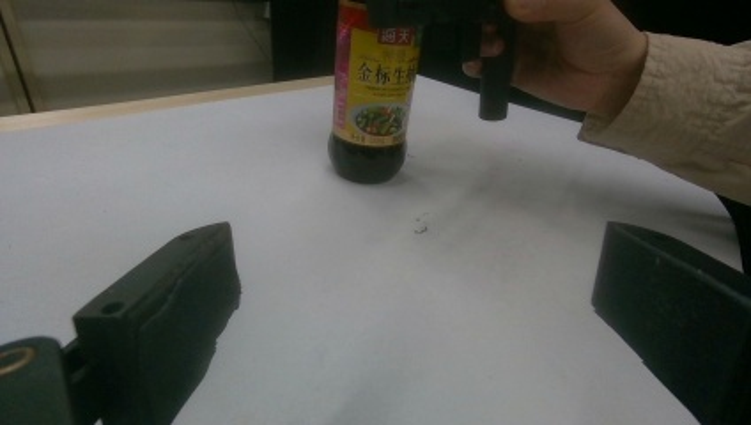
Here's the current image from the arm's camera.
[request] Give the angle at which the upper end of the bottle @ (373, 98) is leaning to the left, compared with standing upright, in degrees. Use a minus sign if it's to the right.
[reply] 2
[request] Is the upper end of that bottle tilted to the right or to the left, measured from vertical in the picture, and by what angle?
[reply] 6° right
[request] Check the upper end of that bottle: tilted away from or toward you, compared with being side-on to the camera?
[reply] Toward
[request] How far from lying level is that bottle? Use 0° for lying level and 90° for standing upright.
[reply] 88°
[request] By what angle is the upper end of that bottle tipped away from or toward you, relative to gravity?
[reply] 0°
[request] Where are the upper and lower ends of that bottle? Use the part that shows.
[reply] (382, 3) and (364, 183)
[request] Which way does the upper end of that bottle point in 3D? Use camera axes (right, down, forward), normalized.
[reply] (0.10, -0.85, -0.52)
